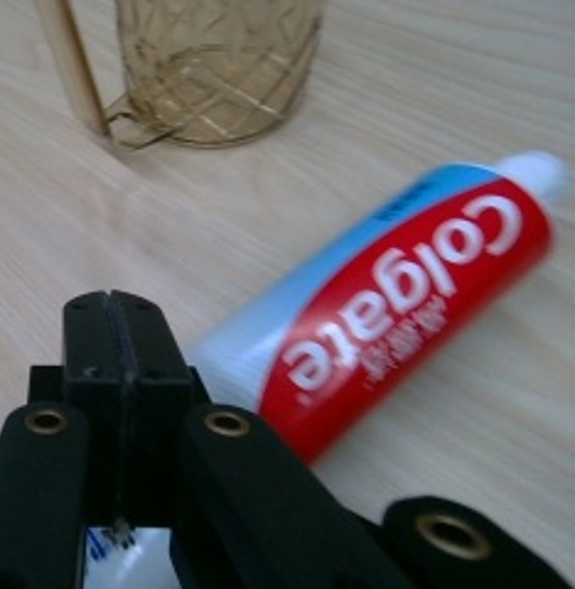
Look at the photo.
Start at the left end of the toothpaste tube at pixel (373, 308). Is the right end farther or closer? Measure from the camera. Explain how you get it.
Ends: right (558, 160); left (232, 422)
Axis, left to right (right, down, forward): [0.69, -0.58, 0.43]
Result: Farther.
